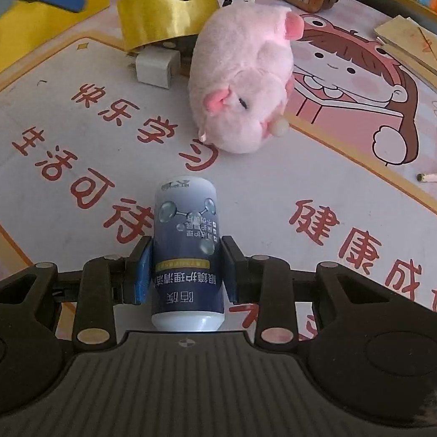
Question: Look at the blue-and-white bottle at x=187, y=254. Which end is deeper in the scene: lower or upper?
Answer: upper

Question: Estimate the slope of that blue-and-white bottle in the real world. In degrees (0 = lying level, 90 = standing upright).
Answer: 3 degrees

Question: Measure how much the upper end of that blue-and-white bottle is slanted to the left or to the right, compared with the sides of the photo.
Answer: 0 degrees

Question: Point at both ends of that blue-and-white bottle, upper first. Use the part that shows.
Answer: x=186, y=176 and x=187, y=331

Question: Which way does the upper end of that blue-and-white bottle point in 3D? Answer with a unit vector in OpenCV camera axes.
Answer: [-0.05, -0.91, 0.40]

